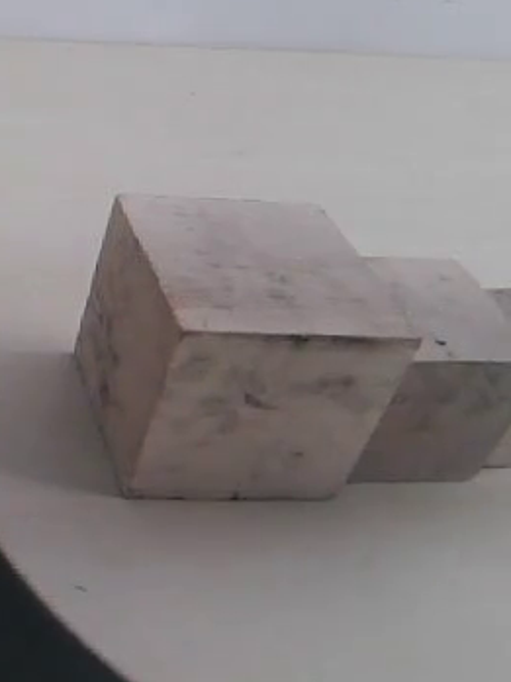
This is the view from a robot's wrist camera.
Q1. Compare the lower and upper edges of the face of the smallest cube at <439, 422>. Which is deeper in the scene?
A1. lower

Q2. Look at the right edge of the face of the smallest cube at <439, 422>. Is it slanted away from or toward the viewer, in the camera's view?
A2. away

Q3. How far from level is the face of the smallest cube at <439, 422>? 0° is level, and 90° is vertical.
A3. 88 degrees

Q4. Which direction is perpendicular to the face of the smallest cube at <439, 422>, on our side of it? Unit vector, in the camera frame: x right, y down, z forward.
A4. [0.31, 0.67, -0.67]

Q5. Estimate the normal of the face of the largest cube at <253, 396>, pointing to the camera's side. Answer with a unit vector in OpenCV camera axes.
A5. [0.29, 0.67, -0.68]

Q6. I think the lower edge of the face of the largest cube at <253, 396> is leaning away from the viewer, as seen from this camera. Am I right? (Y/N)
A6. Y

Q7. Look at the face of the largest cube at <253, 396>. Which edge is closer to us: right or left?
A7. left

